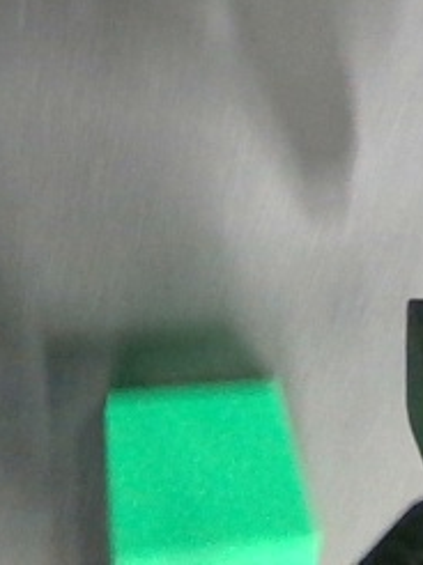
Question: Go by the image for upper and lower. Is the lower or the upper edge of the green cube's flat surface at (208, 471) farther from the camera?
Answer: the upper edge

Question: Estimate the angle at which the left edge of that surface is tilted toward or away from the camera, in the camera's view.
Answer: toward the camera by 2°

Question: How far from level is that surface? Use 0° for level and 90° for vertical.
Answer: 83°

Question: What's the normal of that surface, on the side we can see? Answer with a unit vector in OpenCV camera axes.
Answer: x=0.03, y=-0.83, z=-0.55

